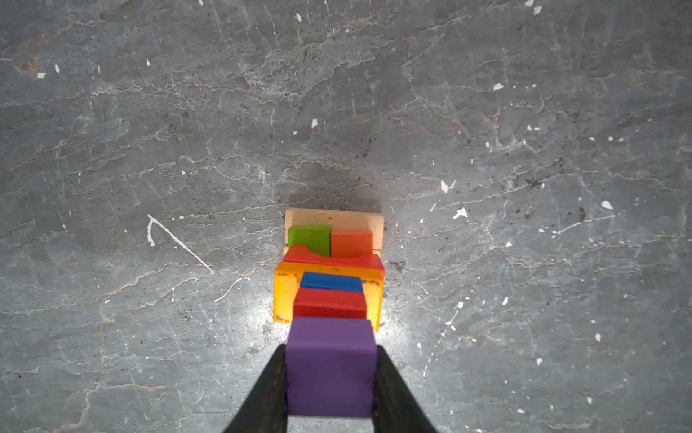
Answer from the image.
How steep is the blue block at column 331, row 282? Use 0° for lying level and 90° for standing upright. 3°.
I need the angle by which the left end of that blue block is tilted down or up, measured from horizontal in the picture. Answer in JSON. {"direction": "up", "degrees": 6}
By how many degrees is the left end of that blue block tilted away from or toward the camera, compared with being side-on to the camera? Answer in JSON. {"direction": "away", "degrees": 4}
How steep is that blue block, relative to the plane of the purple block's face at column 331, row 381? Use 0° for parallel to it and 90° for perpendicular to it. 7°.
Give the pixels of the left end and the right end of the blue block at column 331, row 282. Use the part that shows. column 300, row 279 and column 363, row 285
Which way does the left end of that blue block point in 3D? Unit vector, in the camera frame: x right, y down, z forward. [-1.00, -0.08, 0.03]
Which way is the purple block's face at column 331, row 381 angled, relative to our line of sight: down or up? Down.
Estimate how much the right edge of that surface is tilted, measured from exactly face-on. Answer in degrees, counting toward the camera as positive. -1
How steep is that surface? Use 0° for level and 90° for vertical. 3°.
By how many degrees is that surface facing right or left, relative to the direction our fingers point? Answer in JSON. {"direction": "none", "degrees": 0}
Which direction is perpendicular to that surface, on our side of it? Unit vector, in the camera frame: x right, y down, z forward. [0.08, 0.17, -0.98]
